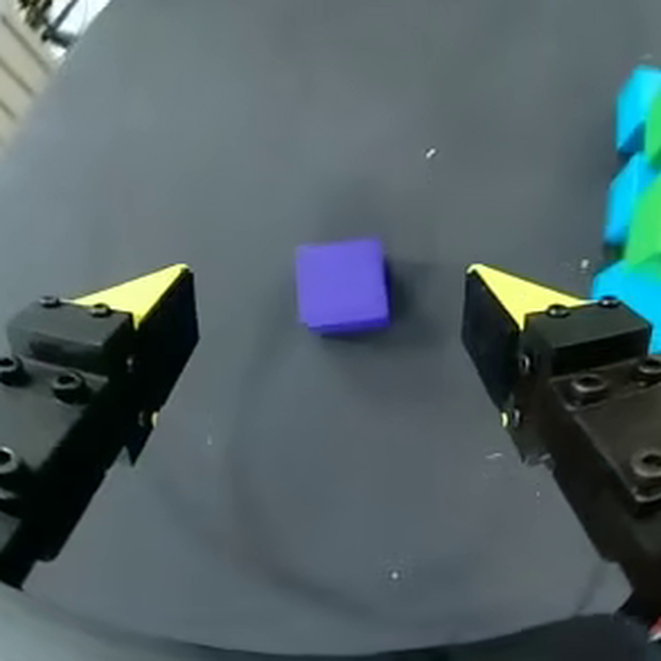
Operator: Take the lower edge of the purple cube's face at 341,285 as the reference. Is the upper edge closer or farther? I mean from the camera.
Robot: farther
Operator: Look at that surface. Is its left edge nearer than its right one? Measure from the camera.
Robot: no
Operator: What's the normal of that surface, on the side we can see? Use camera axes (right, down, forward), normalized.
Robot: [-0.17, -0.10, -0.98]
